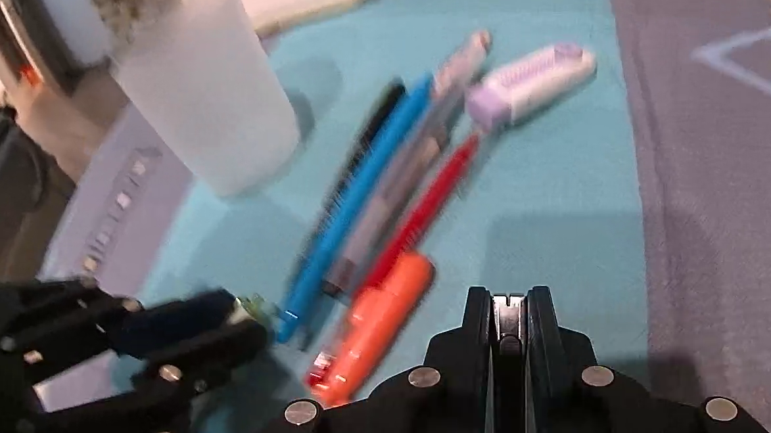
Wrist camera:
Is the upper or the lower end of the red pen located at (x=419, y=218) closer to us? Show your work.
Ends: upper (x=482, y=135); lower (x=359, y=302)
Axis, lower to upper (right, down, forward): [0.59, -0.75, 0.30]
Result: The lower end.
